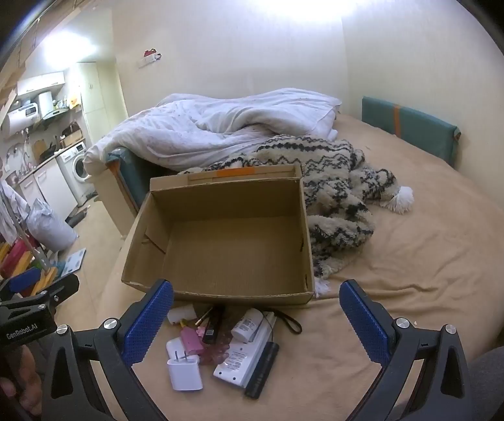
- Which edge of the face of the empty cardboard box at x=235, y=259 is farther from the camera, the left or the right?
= The left edge
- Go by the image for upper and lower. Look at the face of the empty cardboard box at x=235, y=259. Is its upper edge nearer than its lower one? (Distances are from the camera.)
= No
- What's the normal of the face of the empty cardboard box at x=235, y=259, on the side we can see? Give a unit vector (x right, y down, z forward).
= x=-0.15, y=-0.61, z=-0.78
